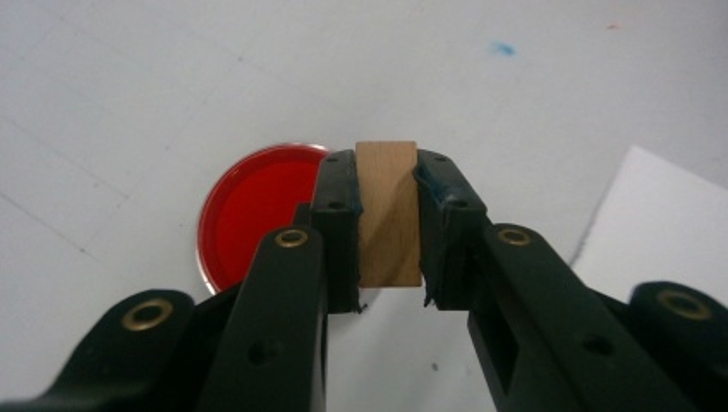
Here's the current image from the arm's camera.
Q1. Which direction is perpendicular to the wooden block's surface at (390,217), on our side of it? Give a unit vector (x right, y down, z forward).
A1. (0.03, -0.04, -1.00)

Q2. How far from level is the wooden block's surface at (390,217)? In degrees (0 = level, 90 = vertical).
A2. 15°.

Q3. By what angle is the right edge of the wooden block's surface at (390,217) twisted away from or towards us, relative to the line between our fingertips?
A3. Away from us by 2°.

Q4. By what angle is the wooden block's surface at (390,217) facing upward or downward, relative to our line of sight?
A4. 0°.

